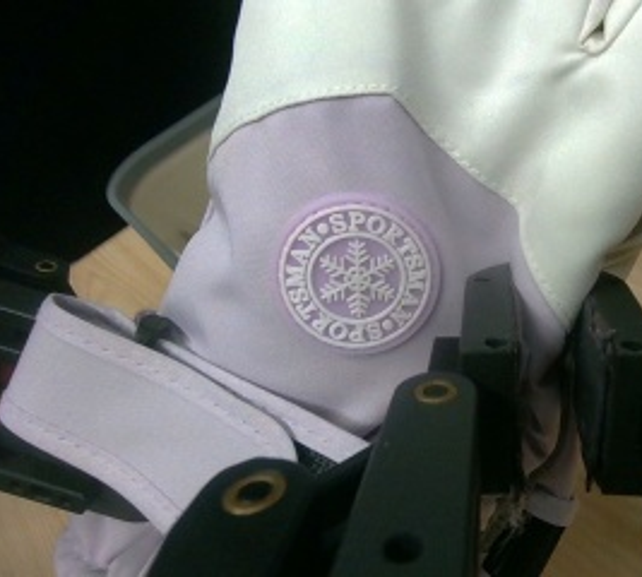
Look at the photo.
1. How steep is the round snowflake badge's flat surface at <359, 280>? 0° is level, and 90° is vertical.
49°.
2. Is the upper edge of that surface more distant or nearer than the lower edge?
Nearer.
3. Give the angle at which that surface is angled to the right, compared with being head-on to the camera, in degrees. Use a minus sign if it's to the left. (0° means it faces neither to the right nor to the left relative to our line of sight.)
-15
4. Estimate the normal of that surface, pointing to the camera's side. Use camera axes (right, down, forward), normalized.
x=-0.32, y=0.18, z=-0.93
